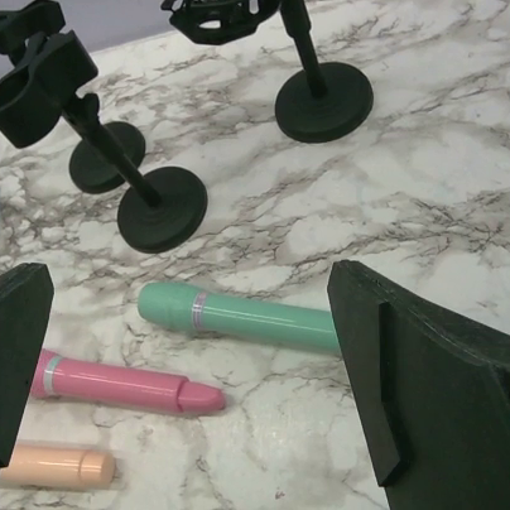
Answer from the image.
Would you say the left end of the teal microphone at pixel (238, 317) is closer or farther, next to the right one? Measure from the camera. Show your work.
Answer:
Ends: left (138, 301); right (341, 334)
Axis, right to left (right, down, forward): x=-0.95, y=-0.10, z=0.29
Result: Farther
